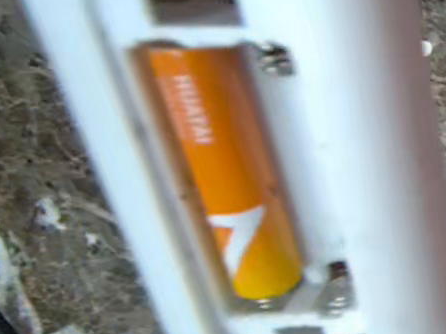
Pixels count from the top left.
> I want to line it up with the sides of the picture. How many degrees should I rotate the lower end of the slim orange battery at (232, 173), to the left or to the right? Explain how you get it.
Ends: lower (273, 299); upper (189, 40)
Result: Turn it 18 degrees left.
